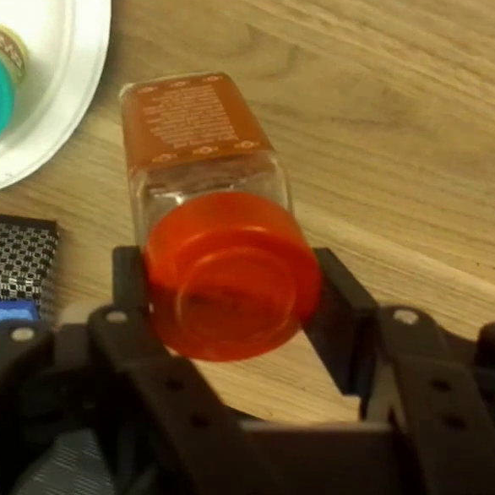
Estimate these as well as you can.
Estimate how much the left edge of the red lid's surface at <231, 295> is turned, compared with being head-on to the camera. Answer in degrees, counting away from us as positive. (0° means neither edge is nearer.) -16
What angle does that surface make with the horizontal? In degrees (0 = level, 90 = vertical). 12 deg
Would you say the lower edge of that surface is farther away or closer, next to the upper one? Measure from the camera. farther away
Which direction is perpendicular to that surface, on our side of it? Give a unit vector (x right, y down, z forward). x=0.25, y=0.51, z=-0.82
